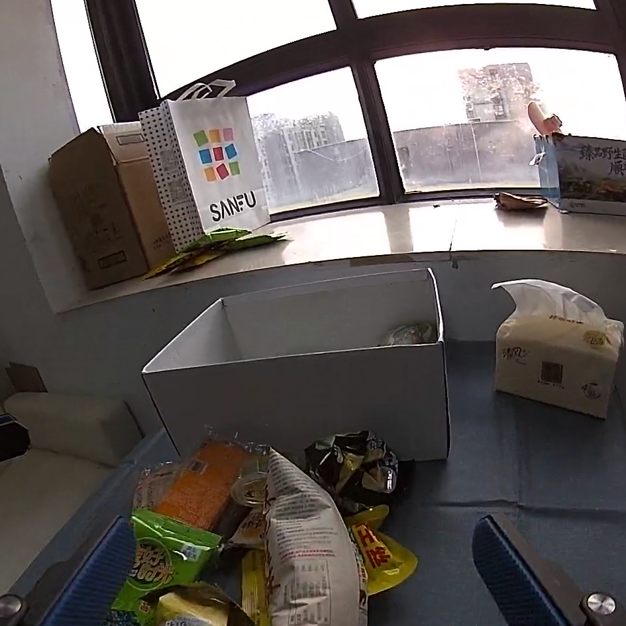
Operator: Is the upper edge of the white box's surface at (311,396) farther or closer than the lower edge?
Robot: Closer.
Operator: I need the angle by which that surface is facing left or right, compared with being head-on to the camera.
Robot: 15° left.
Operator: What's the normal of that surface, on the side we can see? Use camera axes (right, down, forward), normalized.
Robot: [-0.21, 0.38, -0.90]
